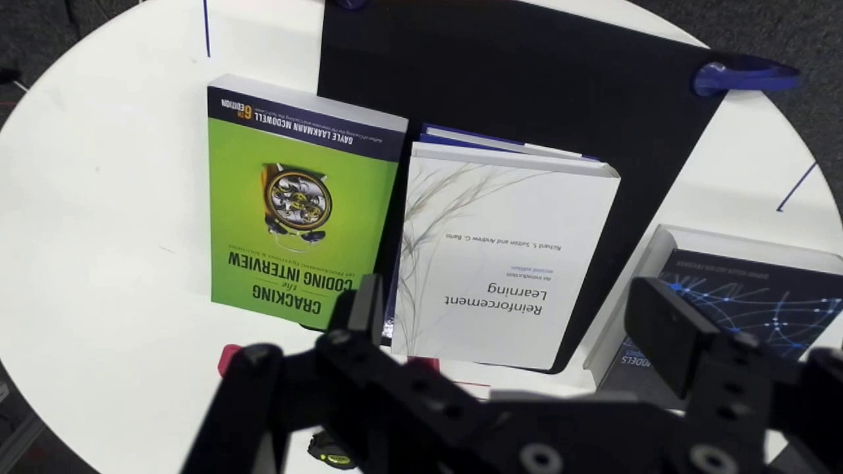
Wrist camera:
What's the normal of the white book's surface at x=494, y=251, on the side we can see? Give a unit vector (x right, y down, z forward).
x=-0.03, y=0.52, z=-0.86
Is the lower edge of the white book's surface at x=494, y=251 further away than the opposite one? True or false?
true
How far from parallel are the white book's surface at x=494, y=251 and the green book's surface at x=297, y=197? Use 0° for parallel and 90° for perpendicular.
2°
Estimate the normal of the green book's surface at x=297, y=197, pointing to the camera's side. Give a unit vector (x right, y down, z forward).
x=-0.06, y=0.52, z=-0.85
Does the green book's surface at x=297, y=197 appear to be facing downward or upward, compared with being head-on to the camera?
down
